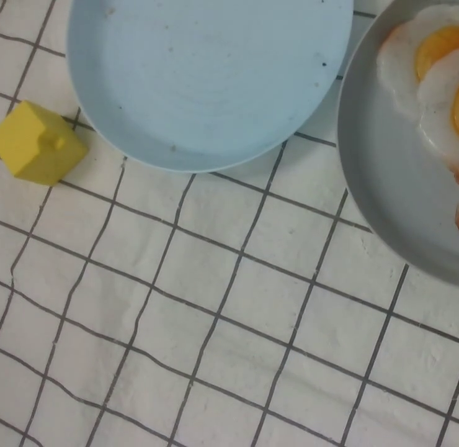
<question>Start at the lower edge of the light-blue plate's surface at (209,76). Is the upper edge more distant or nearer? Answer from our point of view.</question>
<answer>More distant.</answer>
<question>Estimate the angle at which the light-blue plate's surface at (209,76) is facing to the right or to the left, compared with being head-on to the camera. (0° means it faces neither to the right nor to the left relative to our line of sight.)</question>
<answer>26 degrees to the left.</answer>
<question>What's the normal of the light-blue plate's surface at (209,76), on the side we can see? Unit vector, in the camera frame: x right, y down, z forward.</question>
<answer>[-0.40, -0.12, -0.91]</answer>
